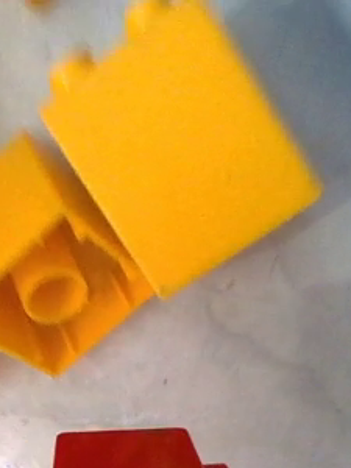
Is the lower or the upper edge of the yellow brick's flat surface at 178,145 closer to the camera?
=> lower
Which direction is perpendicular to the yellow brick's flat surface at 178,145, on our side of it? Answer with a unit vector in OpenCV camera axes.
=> [-0.10, -0.07, -0.99]
